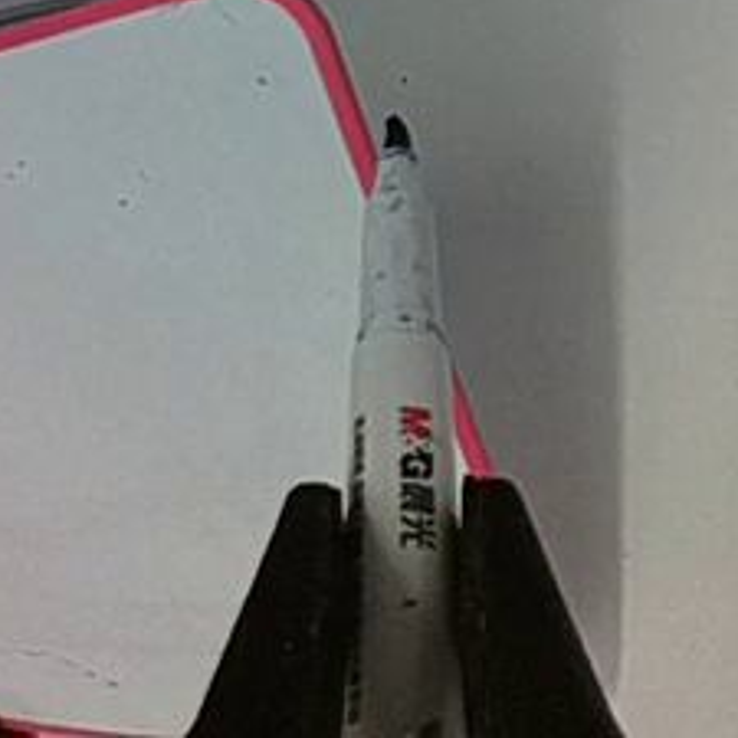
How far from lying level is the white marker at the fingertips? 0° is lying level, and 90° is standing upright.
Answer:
15°
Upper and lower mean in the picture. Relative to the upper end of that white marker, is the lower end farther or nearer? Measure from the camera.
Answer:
nearer
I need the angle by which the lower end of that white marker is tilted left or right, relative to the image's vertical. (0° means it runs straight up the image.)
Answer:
1° right
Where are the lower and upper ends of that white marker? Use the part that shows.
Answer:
(407, 737) and (398, 119)
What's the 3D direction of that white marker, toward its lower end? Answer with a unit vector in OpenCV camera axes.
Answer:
(-0.01, 0.72, -0.69)
